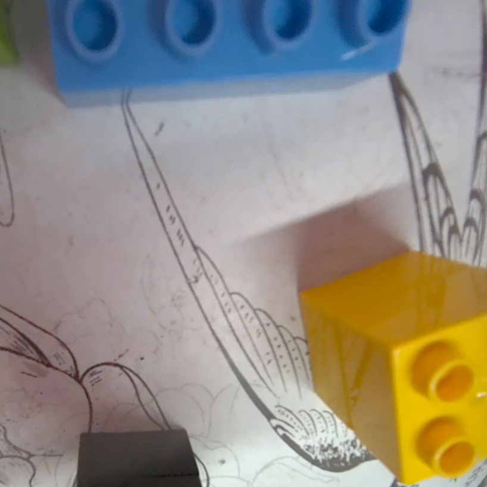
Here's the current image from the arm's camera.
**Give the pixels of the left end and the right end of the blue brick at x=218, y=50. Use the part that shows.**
x=53, y=56 and x=404, y=43

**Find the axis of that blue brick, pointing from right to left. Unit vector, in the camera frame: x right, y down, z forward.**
(-0.95, 0.03, -0.30)

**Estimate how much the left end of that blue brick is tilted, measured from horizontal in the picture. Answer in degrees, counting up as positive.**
-2

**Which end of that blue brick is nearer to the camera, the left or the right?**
Left

